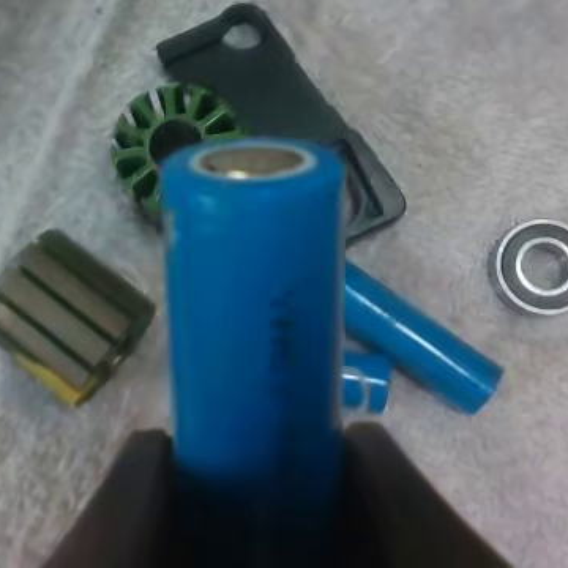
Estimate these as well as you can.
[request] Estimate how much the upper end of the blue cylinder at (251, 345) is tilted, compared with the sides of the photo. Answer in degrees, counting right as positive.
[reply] -2
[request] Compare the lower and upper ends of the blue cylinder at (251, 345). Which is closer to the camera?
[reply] Upper.
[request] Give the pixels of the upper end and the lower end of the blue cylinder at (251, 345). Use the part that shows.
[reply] (244, 139) and (259, 567)
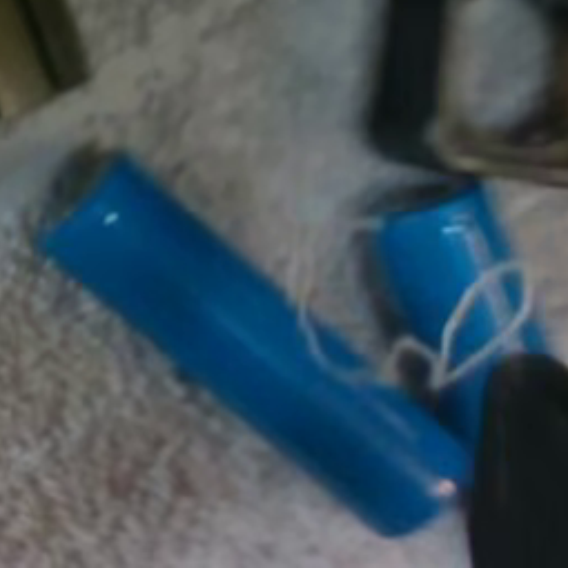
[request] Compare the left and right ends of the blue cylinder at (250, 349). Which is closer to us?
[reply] Left.
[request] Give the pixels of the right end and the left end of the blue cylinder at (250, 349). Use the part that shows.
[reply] (437, 522) and (80, 193)
